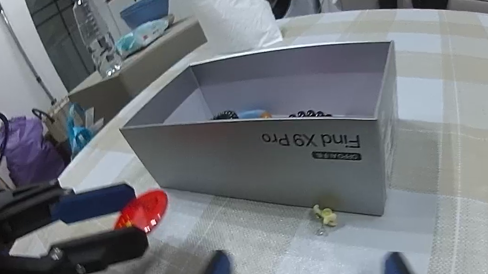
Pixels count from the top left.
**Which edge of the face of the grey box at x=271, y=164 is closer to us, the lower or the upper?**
the upper edge

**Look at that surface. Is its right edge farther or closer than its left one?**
closer

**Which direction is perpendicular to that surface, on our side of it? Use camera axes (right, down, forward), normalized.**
(-0.45, 0.62, -0.65)

